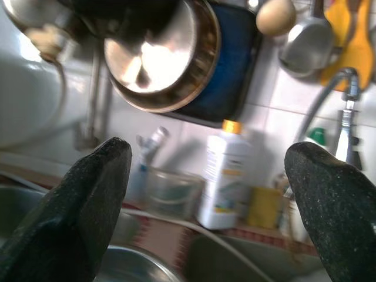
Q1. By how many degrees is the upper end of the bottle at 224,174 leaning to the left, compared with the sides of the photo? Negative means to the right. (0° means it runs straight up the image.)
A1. -9

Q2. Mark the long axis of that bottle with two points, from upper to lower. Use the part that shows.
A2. 233,121 and 216,230

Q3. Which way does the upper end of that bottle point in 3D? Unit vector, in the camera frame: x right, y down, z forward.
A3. x=0.15, y=-0.99, z=0.00

